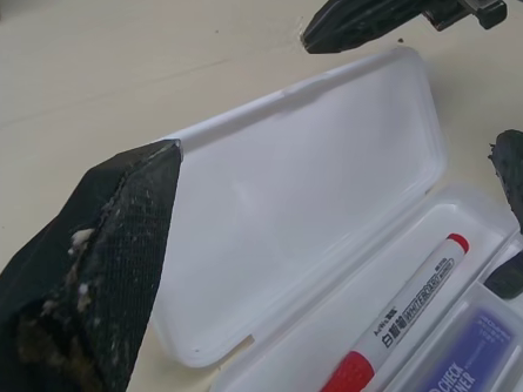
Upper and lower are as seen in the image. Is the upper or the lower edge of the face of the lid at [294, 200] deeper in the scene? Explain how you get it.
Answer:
Normal (right, down, forward): (0.61, 0.12, -0.78)
Result: lower
